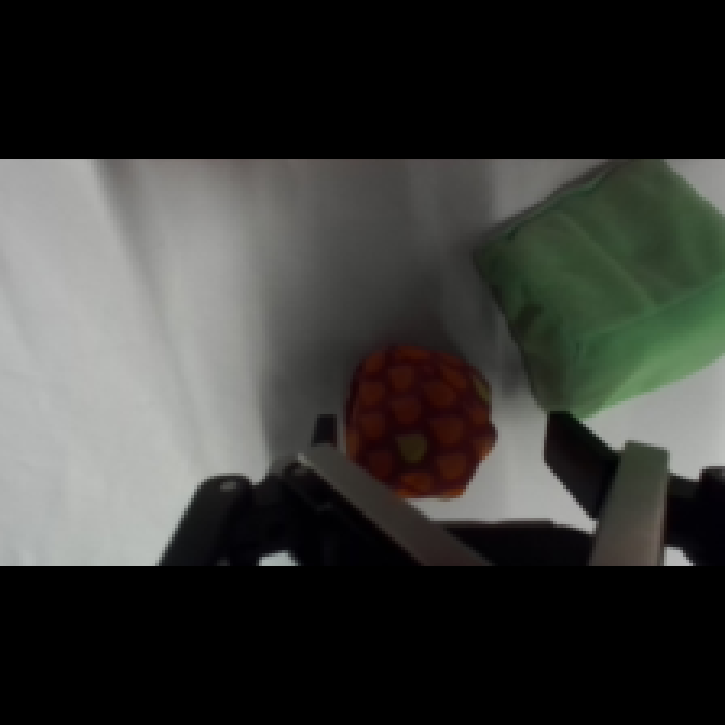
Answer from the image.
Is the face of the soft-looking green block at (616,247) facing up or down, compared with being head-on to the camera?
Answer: Up.
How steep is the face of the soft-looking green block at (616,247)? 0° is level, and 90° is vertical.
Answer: 39°.
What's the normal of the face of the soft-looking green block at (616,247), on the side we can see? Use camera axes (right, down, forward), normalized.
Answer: [-0.24, -0.33, -0.91]
